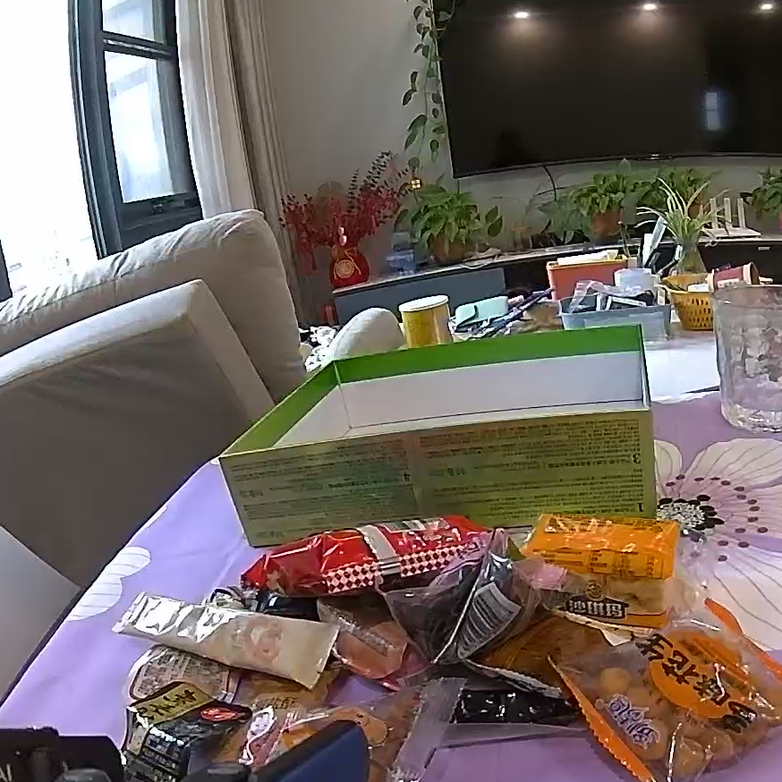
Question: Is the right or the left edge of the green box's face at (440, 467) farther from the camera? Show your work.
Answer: Normal (right, down, forward): [-0.30, 0.31, -0.90]
Result: the left edge

